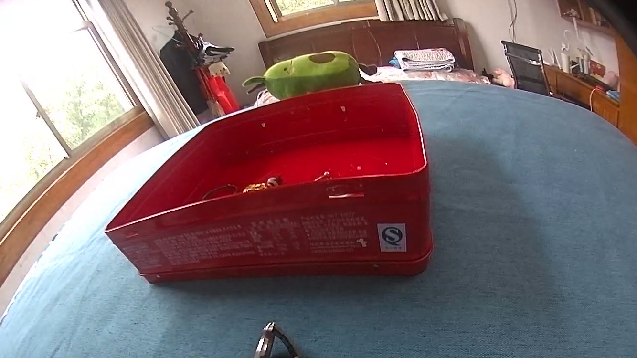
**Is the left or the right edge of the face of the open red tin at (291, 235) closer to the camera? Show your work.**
Normal (right, down, forward): [-0.18, 0.49, -0.85]
Result: right

